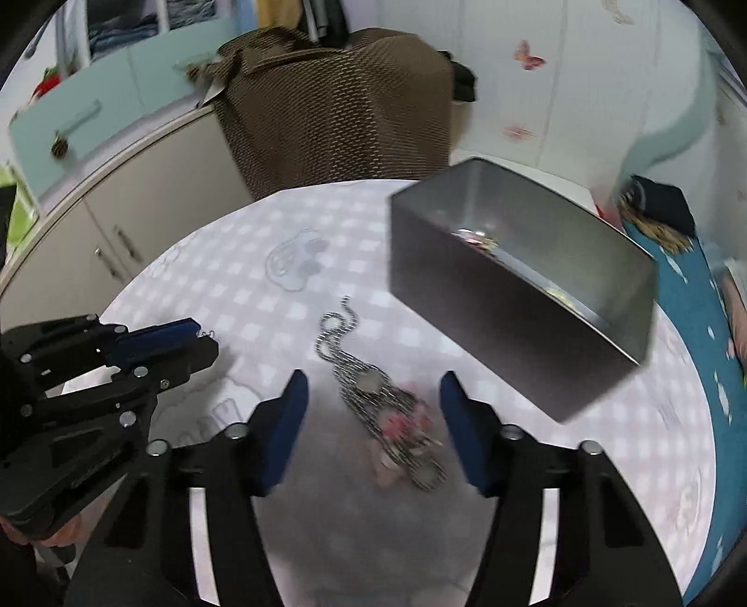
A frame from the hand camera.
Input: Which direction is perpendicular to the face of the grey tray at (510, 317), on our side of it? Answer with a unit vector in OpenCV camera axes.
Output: (-0.73, 0.55, -0.41)
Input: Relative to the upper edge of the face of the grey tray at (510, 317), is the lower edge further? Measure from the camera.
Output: Yes
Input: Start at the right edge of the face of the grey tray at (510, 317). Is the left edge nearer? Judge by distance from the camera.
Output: No
